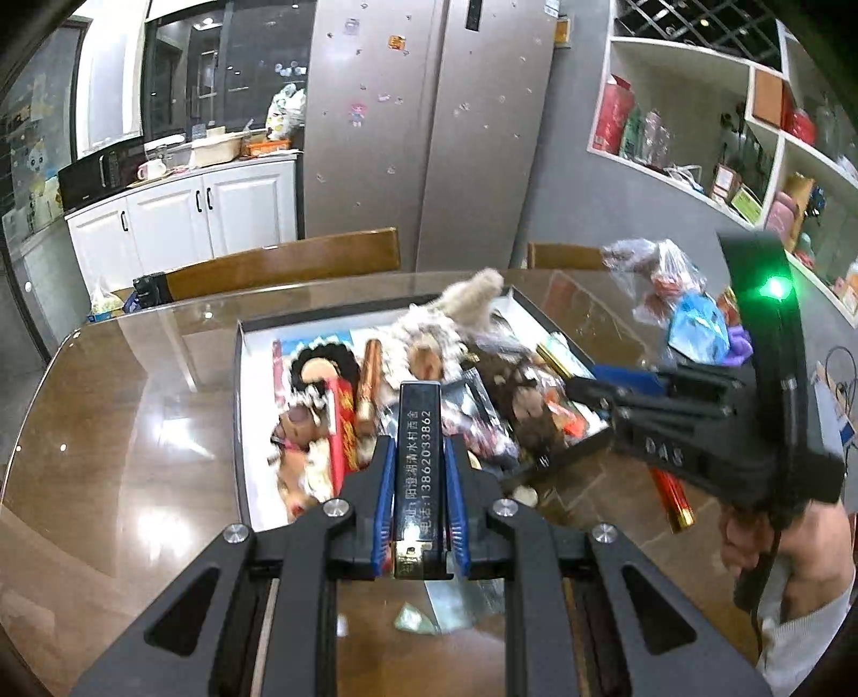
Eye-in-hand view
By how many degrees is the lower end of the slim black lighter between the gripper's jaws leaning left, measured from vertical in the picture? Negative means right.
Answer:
1
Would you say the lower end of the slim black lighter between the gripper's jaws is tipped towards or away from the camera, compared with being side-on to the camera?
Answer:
towards the camera
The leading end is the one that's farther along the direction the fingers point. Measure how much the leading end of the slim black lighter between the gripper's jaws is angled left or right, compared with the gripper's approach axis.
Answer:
1 deg right
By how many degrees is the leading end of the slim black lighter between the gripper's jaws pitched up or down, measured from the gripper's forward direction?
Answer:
29 deg up
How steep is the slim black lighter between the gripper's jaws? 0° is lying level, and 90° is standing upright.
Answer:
2 deg
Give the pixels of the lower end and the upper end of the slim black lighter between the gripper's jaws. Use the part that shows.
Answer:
(417,579) and (421,380)
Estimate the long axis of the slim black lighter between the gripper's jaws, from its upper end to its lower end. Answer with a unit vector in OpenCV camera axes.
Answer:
(0.00, 0.67, -0.74)
